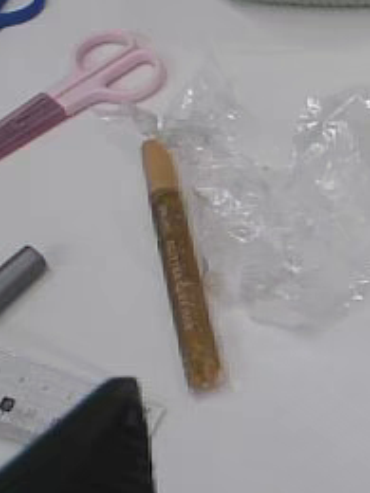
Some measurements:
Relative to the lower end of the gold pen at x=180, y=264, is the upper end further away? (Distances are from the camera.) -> yes
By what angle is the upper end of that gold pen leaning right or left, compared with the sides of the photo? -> left by 12°
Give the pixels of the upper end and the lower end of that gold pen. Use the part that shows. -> x=153, y=140 and x=207, y=390
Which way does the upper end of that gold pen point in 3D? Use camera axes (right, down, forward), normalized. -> (-0.17, -0.78, 0.60)
